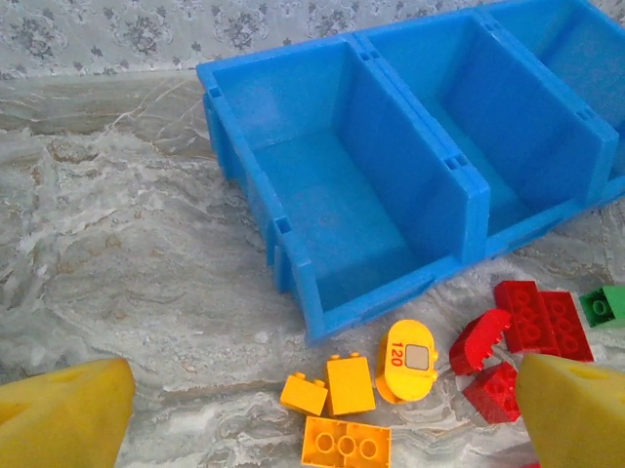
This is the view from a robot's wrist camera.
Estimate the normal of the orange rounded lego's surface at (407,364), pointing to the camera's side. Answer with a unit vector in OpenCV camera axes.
x=0.07, y=-0.49, z=-0.87

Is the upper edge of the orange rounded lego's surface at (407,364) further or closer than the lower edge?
Further

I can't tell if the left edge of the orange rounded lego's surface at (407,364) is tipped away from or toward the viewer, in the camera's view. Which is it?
Toward

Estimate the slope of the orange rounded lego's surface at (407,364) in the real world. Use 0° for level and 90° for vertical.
1 degree

